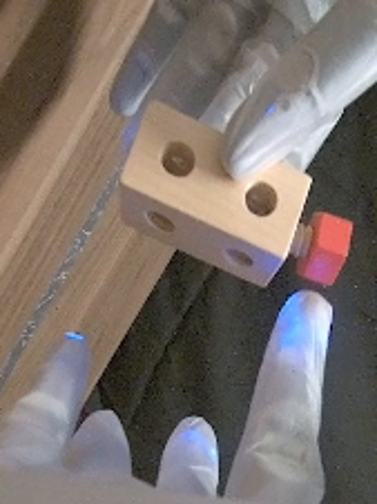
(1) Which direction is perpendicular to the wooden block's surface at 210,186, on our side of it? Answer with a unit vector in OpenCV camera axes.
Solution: (0.05, -0.31, -0.95)
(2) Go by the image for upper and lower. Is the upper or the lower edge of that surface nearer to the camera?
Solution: lower
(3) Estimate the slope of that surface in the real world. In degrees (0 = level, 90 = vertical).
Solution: 85 degrees
